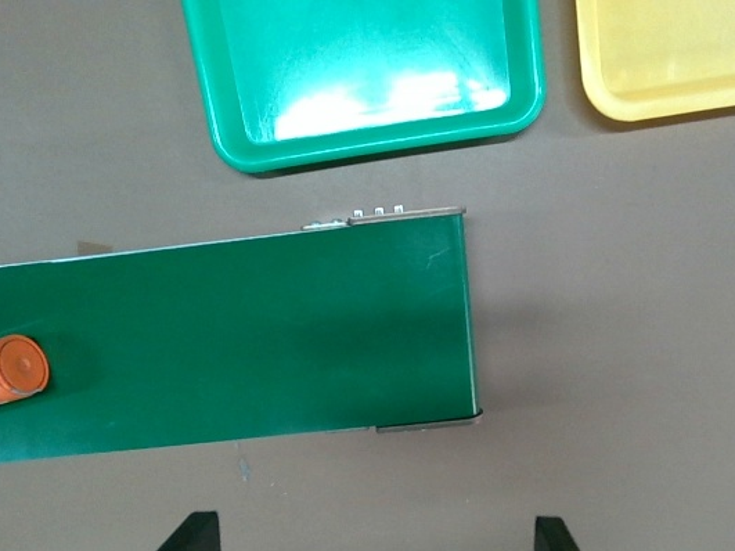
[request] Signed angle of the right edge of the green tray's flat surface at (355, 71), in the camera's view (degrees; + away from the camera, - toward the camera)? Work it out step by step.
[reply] Normal (right, down, forward): (-0.10, 0.12, -0.99)
Result: -7
